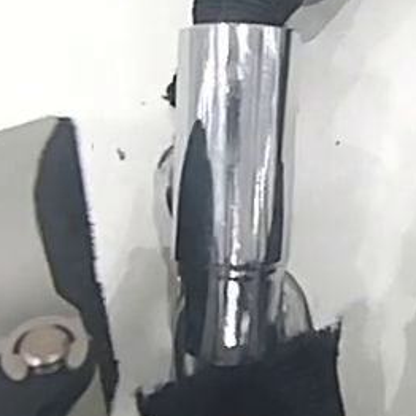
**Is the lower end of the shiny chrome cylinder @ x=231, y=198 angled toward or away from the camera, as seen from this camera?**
toward

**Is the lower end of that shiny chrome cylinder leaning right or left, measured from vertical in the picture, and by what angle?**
0 degrees

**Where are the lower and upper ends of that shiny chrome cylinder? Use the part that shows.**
x=230, y=371 and x=233, y=25

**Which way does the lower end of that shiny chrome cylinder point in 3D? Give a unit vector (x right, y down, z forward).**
[-0.01, 0.99, -0.16]

